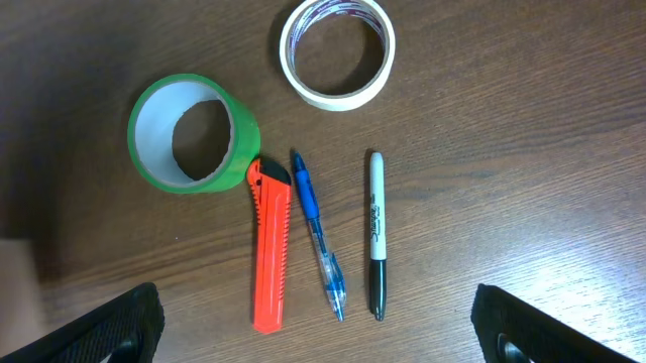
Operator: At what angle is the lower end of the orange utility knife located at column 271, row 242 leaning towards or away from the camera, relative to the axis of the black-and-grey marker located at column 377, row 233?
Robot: Away from the camera by 4°
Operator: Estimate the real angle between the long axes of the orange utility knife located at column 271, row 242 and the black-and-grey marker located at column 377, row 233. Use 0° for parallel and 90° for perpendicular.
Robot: 4°
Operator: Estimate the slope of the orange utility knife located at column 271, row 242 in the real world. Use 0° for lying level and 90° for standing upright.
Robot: 3°
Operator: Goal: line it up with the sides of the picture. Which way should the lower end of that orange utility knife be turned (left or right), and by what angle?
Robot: 0°
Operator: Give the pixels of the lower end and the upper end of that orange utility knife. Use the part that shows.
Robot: column 270, row 333 and column 271, row 158
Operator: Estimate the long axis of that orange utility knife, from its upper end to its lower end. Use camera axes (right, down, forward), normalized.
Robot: [-0.02, 1.00, 0.05]
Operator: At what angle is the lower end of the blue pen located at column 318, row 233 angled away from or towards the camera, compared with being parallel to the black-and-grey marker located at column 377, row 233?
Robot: 0°
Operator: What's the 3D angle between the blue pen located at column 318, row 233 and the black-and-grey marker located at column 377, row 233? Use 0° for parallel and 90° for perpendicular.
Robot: 16°
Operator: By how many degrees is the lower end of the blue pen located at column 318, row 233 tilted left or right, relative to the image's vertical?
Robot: Right by 17°
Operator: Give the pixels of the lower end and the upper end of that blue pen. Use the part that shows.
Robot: column 345, row 320 and column 293, row 153
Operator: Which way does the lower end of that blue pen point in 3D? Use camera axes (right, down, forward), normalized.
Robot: [0.29, 0.96, 0.00]
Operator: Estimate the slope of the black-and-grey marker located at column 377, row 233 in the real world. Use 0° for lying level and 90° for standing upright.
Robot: 0°
